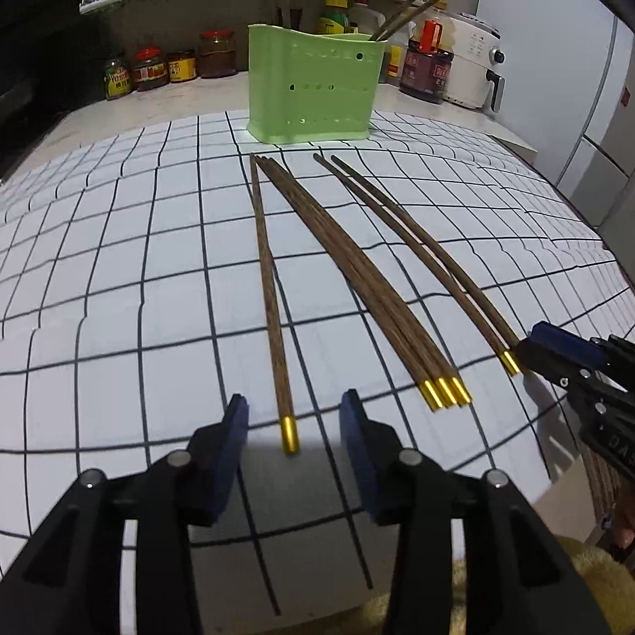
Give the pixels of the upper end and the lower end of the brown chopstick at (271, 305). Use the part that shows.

(252, 156) and (292, 454)

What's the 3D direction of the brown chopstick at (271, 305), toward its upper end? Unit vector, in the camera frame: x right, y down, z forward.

(-0.19, -0.82, 0.53)

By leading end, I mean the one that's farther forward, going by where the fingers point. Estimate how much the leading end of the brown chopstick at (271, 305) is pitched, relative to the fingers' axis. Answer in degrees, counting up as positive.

43

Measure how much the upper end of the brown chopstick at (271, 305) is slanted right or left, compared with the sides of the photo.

8° left

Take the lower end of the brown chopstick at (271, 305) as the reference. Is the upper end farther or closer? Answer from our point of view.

Farther

